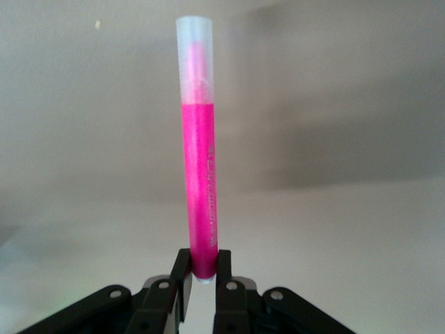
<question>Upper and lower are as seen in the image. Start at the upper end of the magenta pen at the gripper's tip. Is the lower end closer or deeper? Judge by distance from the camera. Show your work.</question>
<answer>Ends: lower x=207, y=280; upper x=191, y=16
Axis, upper to lower (right, down, forward): x=0.04, y=0.97, z=0.26
Result: Deeper</answer>
